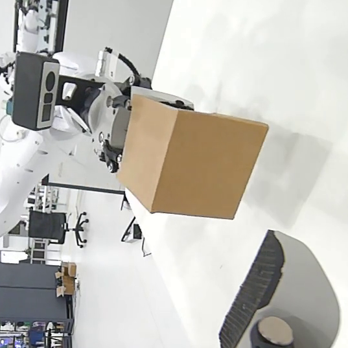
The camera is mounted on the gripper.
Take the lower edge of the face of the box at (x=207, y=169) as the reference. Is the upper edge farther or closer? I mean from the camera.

closer

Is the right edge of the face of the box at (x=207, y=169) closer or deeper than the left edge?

deeper

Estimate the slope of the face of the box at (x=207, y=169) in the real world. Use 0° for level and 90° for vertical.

88°

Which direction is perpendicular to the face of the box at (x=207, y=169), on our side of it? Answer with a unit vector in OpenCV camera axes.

(0.31, 0.31, -0.90)

